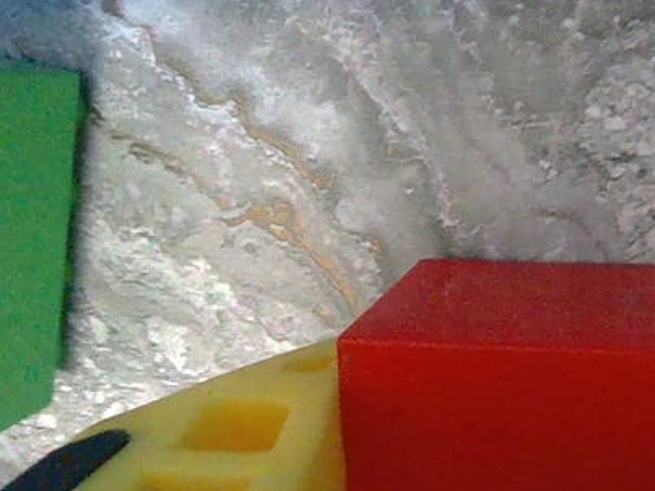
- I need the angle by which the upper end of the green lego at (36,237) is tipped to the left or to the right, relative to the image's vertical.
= 1 degree right.
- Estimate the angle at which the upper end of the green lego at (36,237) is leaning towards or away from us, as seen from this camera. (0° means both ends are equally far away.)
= 20 degrees towards.
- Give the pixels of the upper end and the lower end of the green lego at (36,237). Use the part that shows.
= (40,65) and (31,421)
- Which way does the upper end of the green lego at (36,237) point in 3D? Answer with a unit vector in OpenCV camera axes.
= x=0.06, y=-0.94, z=-0.34
